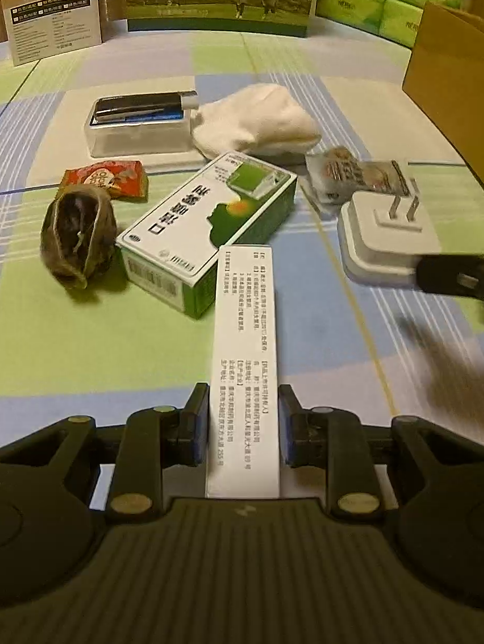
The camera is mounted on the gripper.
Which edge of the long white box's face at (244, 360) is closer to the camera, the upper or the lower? lower
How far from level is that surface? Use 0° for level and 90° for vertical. 2°
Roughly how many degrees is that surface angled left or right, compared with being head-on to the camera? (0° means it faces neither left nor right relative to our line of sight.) right by 3°
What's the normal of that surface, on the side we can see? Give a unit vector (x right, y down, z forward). x=0.04, y=-0.52, z=-0.85
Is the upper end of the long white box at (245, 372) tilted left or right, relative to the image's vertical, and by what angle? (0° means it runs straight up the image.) 0°
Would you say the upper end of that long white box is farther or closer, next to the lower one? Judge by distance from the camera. farther
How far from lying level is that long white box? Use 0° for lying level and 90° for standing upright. 1°
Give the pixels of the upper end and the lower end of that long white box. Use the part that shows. (245, 244) and (246, 498)
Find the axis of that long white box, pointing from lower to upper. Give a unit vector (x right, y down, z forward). x=0.00, y=-0.86, z=0.51
